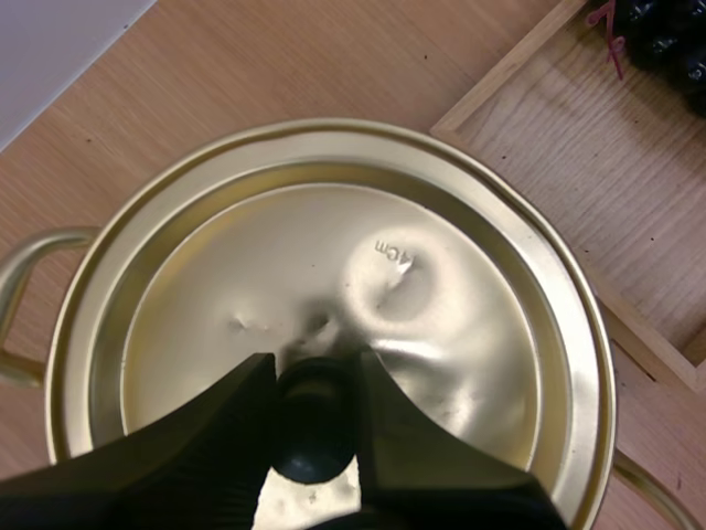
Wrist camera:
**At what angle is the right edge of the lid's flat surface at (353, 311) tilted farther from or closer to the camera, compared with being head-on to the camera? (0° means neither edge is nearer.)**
3 degrees closer

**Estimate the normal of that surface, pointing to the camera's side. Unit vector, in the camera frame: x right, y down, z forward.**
[-0.06, 0.01, -1.00]

